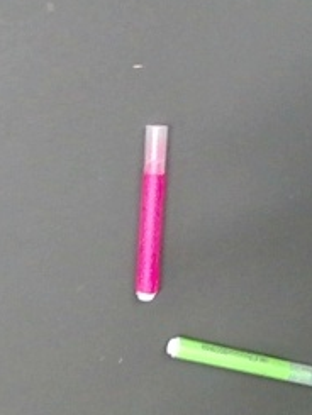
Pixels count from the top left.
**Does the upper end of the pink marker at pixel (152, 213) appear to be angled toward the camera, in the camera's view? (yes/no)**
yes

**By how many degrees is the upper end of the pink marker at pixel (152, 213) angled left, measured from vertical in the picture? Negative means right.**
-4

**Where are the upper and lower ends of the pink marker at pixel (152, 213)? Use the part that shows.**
(157, 125) and (146, 301)

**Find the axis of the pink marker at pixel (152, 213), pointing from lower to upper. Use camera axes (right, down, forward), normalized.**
[0.06, -0.98, -0.16]

